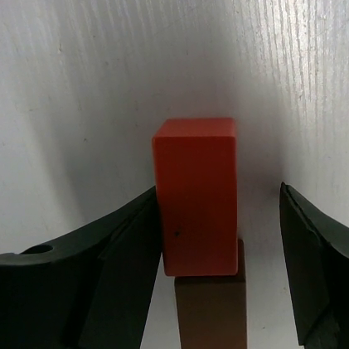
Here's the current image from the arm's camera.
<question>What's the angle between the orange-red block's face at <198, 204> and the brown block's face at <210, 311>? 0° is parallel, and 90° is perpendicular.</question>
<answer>1 degree</answer>
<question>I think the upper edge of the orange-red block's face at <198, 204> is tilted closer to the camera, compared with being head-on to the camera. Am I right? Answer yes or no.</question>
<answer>yes</answer>
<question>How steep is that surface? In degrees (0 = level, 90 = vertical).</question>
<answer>1 degree</answer>
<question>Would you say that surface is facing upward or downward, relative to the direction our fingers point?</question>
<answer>upward</answer>
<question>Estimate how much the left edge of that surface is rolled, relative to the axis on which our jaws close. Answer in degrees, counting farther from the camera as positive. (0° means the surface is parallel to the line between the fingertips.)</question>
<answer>-2</answer>
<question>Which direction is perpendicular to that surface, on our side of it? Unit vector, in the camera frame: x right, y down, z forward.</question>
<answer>x=-0.15, y=0.37, z=-0.92</answer>
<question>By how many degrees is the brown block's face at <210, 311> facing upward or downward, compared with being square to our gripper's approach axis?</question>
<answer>34 degrees upward</answer>
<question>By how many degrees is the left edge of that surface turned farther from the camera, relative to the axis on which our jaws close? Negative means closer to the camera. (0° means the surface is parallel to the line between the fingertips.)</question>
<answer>-2</answer>
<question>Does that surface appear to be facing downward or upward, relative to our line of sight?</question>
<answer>downward</answer>
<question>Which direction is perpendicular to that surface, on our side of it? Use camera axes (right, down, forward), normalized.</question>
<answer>x=-0.15, y=0.35, z=-0.93</answer>
